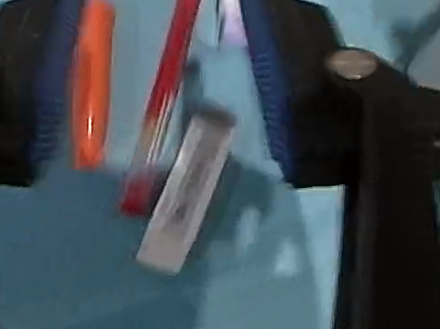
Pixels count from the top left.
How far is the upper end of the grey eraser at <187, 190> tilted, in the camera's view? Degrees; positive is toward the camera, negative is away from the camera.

-7

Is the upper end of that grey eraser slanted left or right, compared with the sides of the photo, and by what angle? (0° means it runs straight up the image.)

right by 21°

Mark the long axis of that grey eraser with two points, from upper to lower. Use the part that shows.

<218, 106> and <154, 272>

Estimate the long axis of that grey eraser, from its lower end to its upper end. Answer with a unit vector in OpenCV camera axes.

(0.30, -0.94, 0.18)

